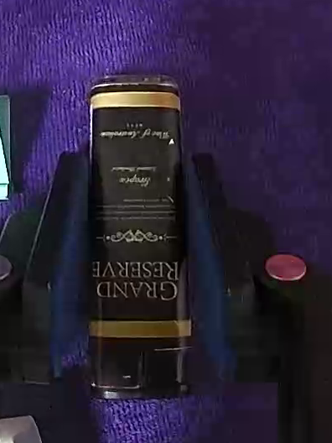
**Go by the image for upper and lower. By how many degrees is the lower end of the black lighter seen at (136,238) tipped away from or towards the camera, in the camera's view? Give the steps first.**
Ends: lower (141,398); upper (132,77)
Axis, upper to lower (right, down, forward): [0.04, 0.99, -0.09]
Result: 4° towards

